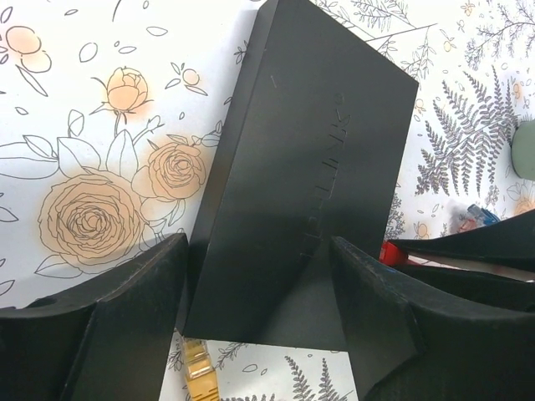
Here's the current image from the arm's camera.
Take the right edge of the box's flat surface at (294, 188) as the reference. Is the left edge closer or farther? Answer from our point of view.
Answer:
Closer
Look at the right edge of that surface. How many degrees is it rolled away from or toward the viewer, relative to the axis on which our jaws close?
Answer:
26° away from the viewer
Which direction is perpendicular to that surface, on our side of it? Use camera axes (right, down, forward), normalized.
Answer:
[0.46, 0.05, -0.89]
